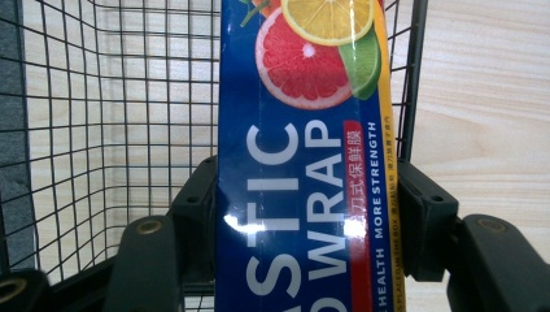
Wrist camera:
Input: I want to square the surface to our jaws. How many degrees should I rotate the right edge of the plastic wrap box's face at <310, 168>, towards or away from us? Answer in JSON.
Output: {"turn": "none", "degrees": 0}
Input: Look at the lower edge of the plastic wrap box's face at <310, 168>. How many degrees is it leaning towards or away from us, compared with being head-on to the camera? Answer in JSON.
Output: {"direction": "towards", "degrees": 2}
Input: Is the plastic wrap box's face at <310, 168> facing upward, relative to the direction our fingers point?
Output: Yep
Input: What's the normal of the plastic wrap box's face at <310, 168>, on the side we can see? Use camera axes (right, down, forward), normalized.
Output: (0.00, -0.07, -1.00)
